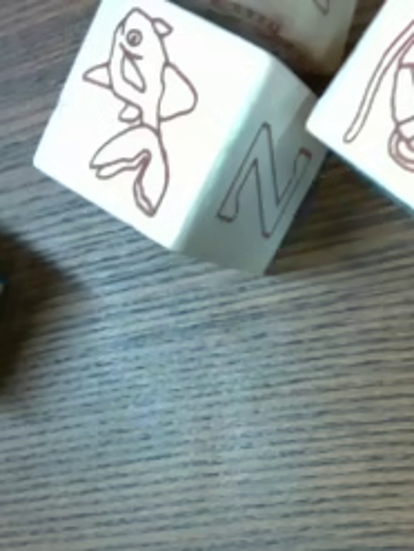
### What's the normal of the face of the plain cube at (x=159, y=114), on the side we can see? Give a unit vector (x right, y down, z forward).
x=-0.49, y=-0.10, z=-0.87

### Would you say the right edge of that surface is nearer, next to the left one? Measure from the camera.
Yes.

